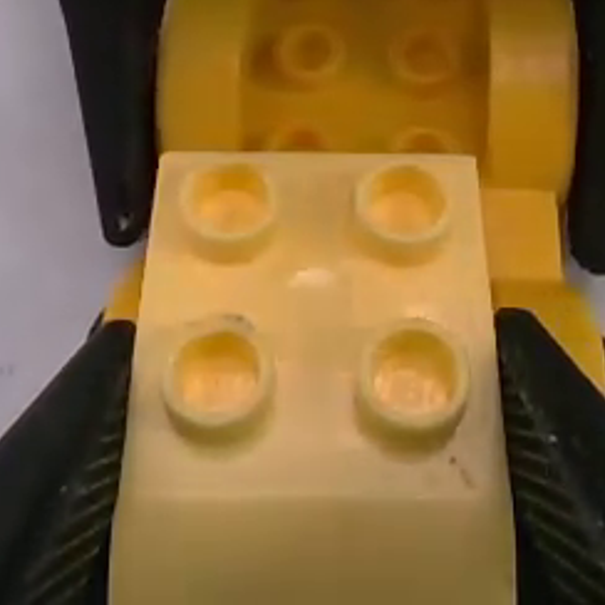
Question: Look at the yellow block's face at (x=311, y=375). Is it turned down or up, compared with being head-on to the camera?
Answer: Up

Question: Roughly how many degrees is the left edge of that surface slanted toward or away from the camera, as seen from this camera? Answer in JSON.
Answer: {"direction": "away", "degrees": 2}

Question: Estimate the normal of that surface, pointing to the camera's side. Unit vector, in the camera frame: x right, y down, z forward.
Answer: (-0.04, -0.43, -0.90)

